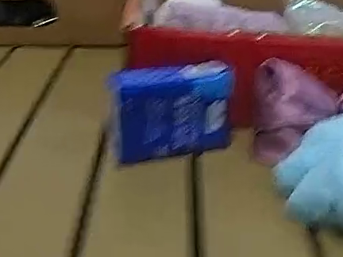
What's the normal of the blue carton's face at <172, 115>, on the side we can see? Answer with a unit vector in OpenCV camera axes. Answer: [0.33, 0.45, -0.83]
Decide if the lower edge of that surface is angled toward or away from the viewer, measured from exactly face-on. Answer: away
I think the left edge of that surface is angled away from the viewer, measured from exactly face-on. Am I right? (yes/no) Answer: no
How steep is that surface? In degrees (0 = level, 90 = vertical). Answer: 87 deg
